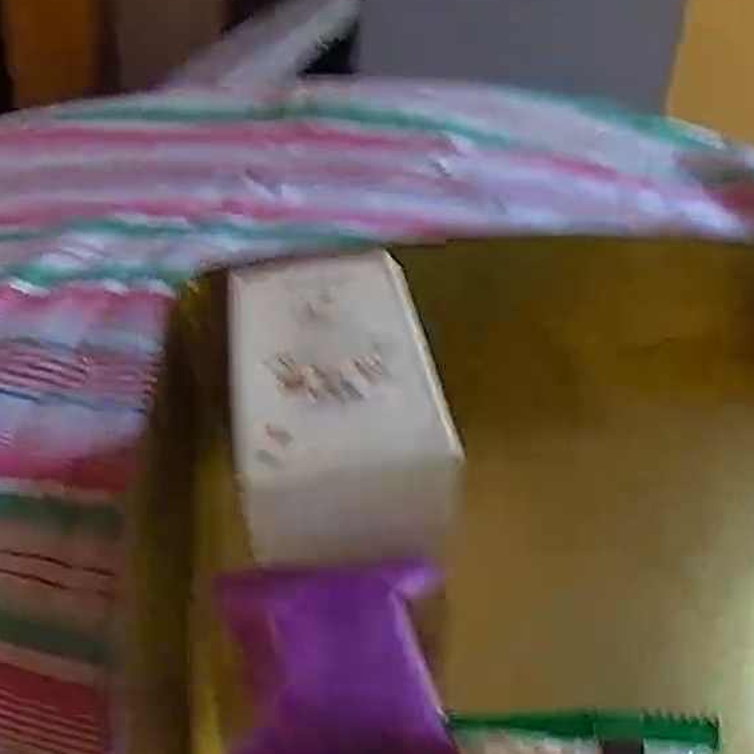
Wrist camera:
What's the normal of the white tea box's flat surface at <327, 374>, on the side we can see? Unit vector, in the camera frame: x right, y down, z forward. x=-0.03, y=-0.79, z=-0.61
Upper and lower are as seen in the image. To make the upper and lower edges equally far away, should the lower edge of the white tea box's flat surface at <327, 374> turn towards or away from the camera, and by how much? Turn it 52 degrees away from the camera
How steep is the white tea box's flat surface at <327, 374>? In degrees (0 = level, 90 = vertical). 1 degree
